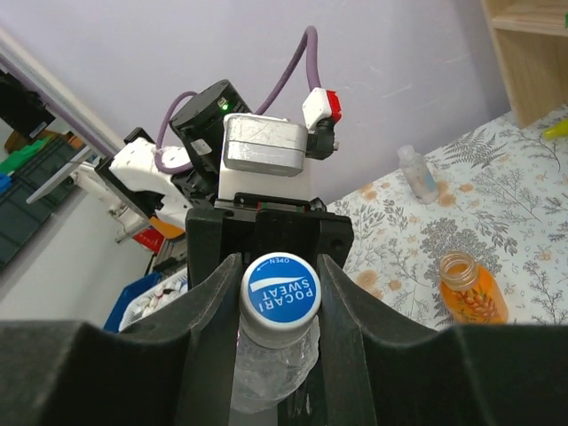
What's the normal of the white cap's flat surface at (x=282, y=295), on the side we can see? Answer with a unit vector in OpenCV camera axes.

[0.11, -0.60, -0.79]

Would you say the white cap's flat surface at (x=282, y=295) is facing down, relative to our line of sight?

Nope.

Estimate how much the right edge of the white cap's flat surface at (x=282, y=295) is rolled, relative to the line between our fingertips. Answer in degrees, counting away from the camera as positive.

7

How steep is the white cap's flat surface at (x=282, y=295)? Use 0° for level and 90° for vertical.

44 degrees.

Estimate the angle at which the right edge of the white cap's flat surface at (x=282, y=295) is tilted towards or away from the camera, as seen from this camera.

Away by 7 degrees.

